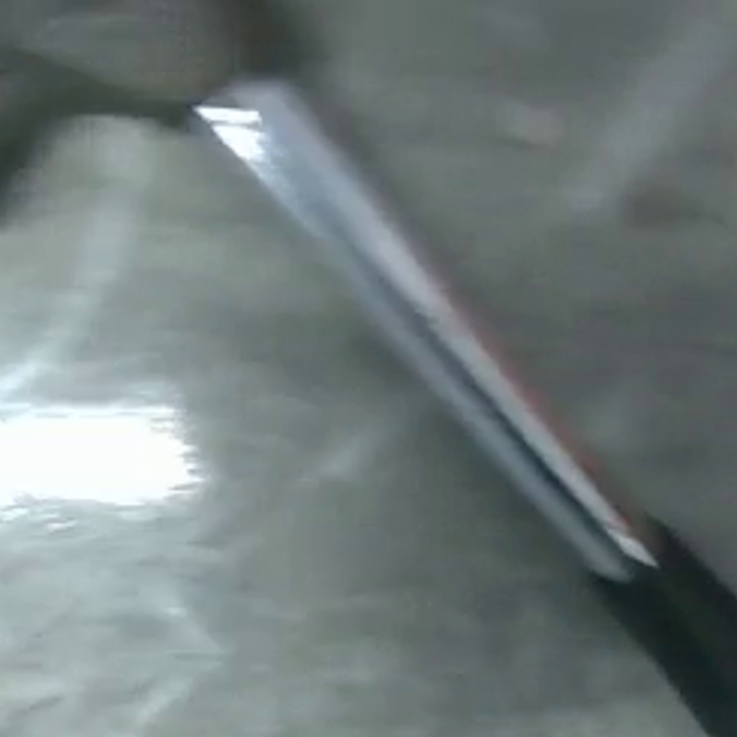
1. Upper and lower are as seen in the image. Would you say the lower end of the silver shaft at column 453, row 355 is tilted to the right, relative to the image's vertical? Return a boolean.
True
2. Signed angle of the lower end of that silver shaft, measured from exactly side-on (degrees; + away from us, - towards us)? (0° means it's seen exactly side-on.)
18
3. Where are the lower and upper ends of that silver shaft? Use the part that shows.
column 632, row 581 and column 235, row 81
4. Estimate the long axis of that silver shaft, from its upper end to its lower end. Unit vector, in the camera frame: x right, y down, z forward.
(0.61, 0.75, 0.26)
